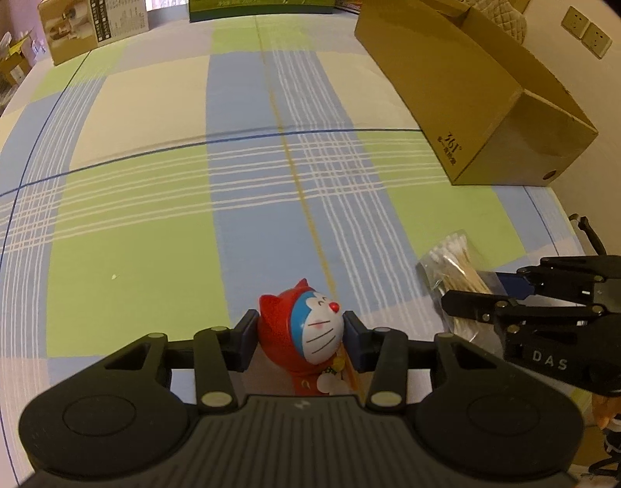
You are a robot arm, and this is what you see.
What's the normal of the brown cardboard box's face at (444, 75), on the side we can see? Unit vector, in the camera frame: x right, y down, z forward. (-0.97, 0.14, -0.20)
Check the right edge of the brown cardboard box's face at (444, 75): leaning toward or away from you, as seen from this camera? toward
